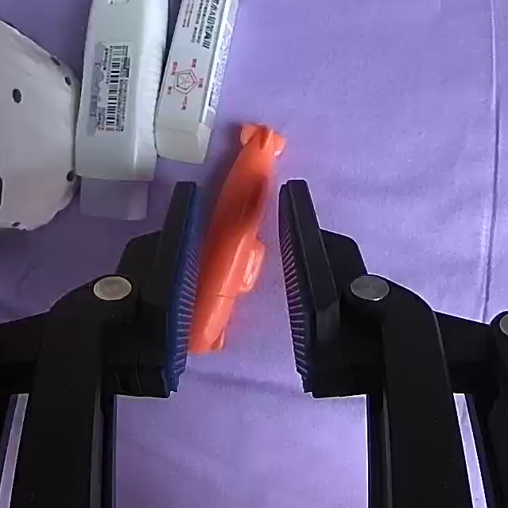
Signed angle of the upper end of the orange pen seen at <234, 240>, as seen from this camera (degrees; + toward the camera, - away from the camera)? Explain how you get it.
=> Ends: upper <263, 125>; lower <203, 355>
Axis, lower to upper (right, down, forward): [0.24, -0.97, -0.07]
Result: 3
